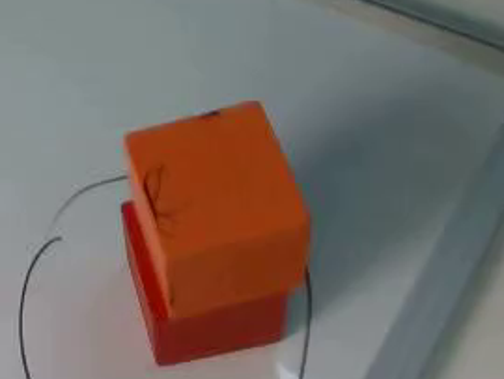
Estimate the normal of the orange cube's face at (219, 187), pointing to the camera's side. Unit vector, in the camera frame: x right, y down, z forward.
(0.01, -0.48, -0.88)
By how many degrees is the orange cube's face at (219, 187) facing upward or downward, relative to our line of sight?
29 deg up.
